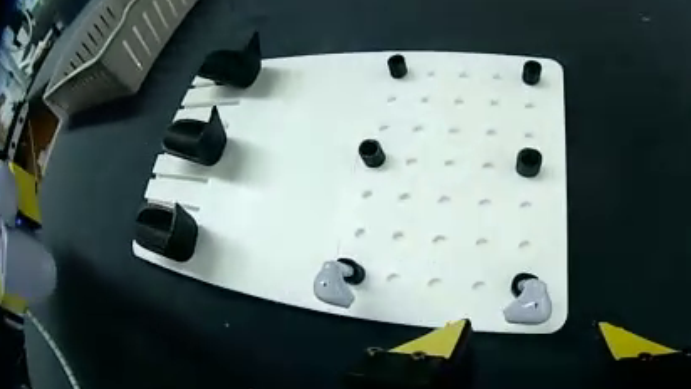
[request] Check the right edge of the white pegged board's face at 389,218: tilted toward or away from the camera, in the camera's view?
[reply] toward
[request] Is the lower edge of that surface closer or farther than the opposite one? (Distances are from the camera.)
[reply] closer
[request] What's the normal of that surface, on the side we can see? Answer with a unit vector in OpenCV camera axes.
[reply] x=-0.36, y=-0.38, z=-0.85
